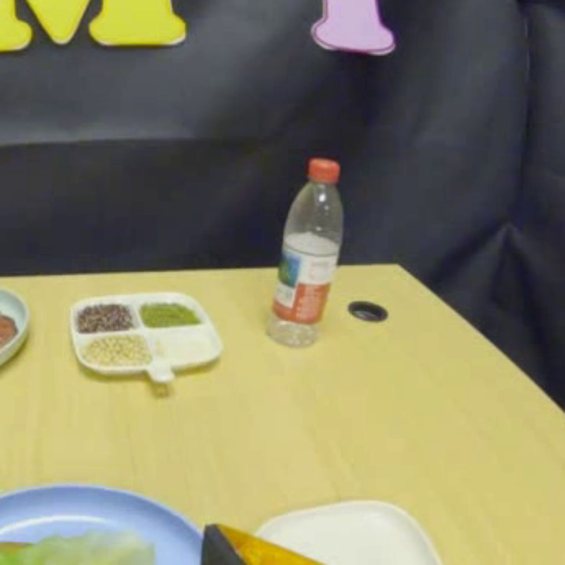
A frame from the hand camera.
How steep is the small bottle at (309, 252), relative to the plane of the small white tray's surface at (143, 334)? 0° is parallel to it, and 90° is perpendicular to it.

82°

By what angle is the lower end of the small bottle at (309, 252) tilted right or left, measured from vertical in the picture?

Left by 10°

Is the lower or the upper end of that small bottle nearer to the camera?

The upper end

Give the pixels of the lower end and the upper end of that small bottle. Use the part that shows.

(289, 345) and (323, 158)

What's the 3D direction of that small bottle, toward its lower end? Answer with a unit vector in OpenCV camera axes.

[-0.16, 0.94, 0.30]

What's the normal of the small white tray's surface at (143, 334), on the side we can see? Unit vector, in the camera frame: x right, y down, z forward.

[0.14, -0.89, -0.43]

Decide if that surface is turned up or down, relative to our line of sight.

Up

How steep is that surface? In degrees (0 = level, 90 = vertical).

1°

